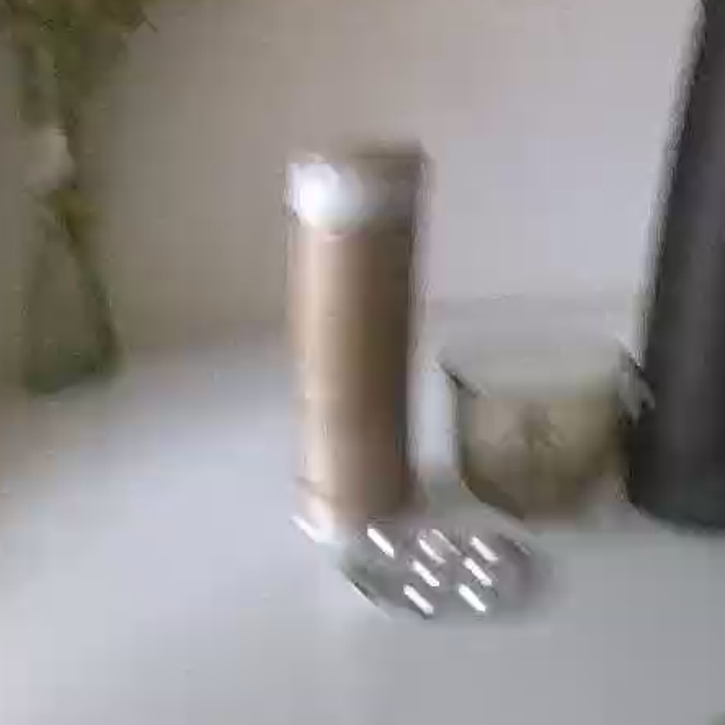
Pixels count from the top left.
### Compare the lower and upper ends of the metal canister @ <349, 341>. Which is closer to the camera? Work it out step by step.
Ends: upper <361, 146>; lower <355, 537>
Axis, lower to upper (right, down, forward): (-0.04, -0.95, -0.31)
Result: upper

